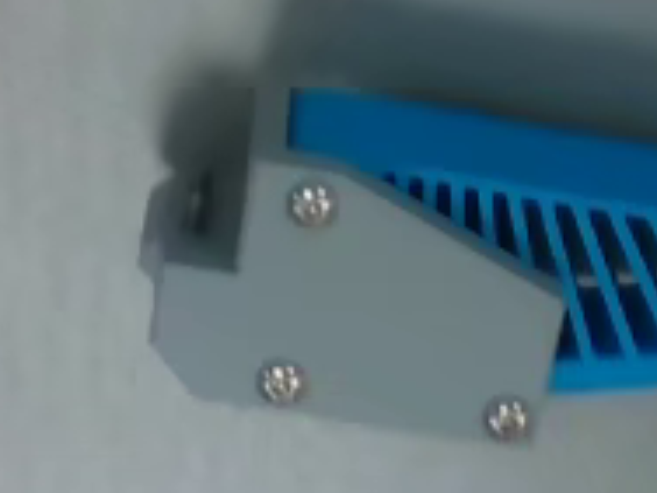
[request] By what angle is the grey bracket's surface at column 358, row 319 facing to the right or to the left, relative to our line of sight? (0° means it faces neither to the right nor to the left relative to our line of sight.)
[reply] Right by 1 degree.
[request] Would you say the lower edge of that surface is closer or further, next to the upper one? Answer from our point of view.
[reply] Further.
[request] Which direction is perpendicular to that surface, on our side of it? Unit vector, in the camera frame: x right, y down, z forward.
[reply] (0.00, 0.40, -0.92)
